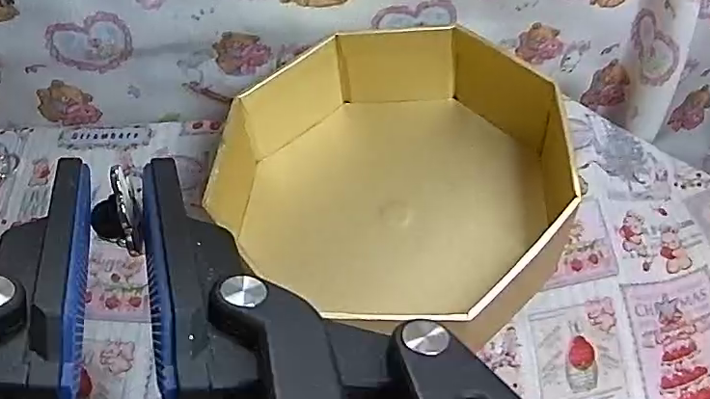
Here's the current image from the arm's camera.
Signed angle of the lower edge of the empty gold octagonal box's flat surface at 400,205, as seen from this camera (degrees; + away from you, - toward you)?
-34
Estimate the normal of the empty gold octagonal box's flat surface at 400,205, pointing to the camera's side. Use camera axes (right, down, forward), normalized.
(-0.05, -0.56, -0.82)
